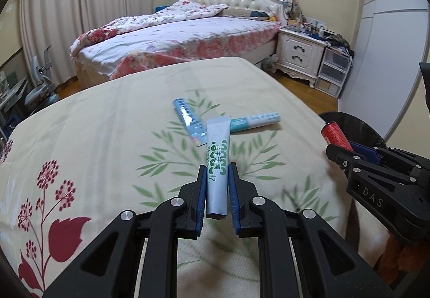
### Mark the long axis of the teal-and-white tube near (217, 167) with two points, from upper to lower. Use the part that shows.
(219, 115) and (215, 219)

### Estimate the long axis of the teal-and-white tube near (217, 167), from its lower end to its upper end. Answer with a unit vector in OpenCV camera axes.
[0.04, -0.82, 0.56]

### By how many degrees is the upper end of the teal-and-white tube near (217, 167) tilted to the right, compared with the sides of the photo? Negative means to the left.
2

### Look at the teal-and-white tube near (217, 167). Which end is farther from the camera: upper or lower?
Upper

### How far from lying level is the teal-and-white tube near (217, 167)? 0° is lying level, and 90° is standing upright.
5 degrees

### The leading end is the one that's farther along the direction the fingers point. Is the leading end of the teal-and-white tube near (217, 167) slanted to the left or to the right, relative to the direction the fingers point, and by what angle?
3 degrees right

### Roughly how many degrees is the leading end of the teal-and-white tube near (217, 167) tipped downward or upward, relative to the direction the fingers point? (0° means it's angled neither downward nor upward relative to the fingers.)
34 degrees up

